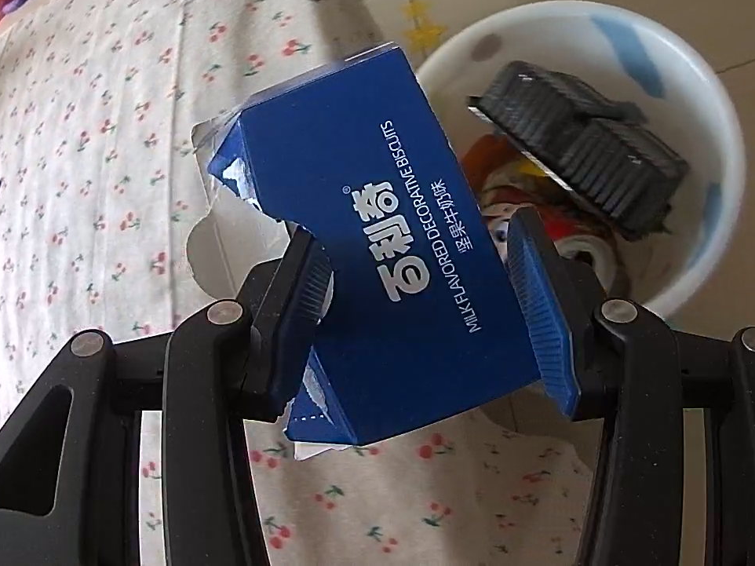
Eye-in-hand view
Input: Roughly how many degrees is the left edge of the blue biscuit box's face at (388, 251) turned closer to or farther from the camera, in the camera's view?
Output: 2° farther from the camera
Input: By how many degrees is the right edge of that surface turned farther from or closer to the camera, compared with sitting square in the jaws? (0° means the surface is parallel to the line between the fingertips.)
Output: 1° farther from the camera
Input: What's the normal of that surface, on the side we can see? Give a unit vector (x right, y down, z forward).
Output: [-0.06, 0.03, -1.00]
